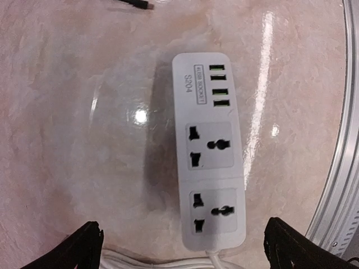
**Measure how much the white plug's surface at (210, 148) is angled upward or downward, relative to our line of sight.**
Up by 5 degrees.

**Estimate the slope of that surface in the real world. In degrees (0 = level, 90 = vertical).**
17 degrees.

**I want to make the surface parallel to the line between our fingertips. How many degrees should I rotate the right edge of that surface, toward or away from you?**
Turn it toward me by 1 degree.

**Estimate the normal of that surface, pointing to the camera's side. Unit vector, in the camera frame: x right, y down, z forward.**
[0.00, -0.15, -0.99]

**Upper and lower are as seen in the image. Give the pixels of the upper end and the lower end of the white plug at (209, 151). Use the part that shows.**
(198, 51) and (215, 250)

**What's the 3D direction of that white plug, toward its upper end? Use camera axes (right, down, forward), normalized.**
[-0.07, -0.99, 0.16]

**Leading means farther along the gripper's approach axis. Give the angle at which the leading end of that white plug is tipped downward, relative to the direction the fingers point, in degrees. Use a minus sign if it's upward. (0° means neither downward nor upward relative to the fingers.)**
-55

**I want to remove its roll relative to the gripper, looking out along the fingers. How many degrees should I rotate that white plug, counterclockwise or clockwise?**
Turn it CW by 4 degrees.

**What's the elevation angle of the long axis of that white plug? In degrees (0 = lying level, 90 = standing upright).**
17 degrees.

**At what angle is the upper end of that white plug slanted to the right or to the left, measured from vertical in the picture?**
Left by 5 degrees.

